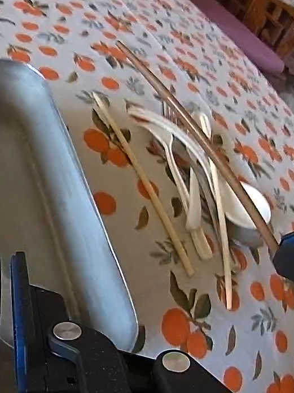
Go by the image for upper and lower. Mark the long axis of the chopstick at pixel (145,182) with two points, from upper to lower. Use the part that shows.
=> (92,92) and (192,275)
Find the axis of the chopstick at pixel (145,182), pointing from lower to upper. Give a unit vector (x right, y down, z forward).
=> x=-0.45, y=-0.82, z=0.36
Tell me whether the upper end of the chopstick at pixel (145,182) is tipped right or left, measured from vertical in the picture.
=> left
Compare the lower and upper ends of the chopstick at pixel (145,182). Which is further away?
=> the upper end
